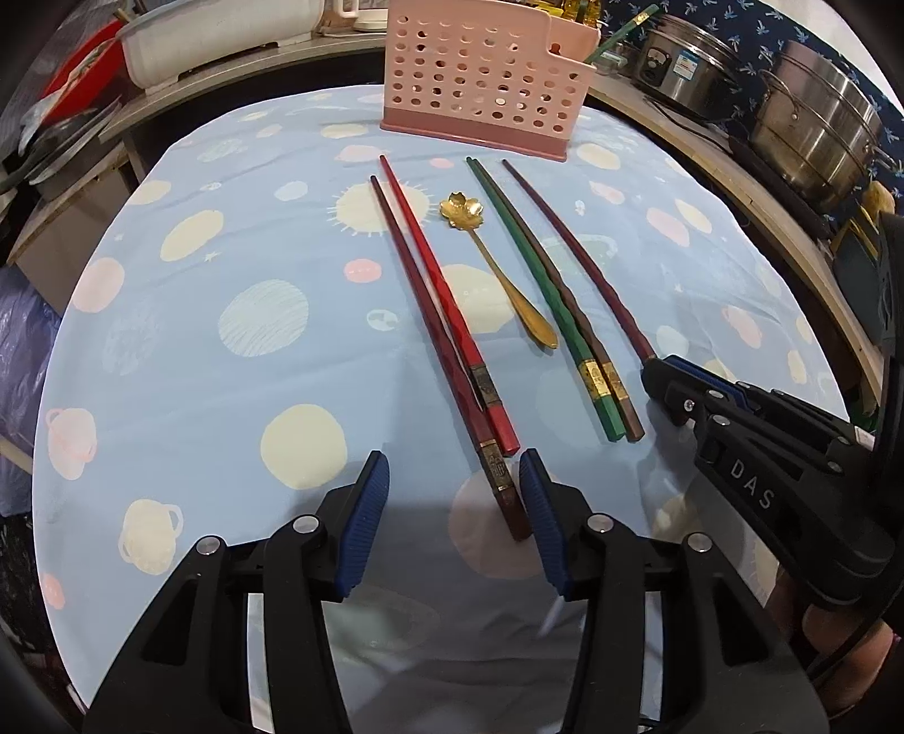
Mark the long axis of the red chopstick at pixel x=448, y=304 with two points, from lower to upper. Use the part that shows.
x=513, y=454 and x=381, y=155
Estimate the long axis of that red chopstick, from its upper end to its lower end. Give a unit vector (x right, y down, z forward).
(0.33, 0.83, -0.45)
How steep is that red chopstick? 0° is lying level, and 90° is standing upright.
1°
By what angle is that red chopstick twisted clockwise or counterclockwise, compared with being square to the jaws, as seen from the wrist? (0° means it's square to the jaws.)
26° counterclockwise
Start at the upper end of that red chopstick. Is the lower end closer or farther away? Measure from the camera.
Closer
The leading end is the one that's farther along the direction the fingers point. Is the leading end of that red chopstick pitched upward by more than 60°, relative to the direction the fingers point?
No
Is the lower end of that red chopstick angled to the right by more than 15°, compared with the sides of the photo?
Yes
